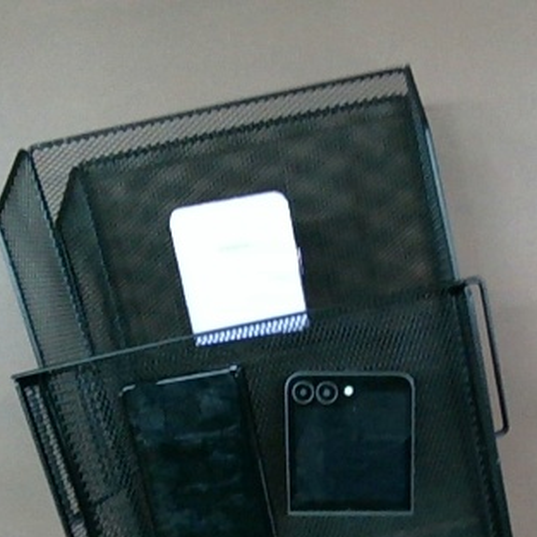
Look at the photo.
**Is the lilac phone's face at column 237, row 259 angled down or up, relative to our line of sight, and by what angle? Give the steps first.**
Normal (right, down, forward): (-0.16, -0.04, -0.99)
Result: Up by 3 deg

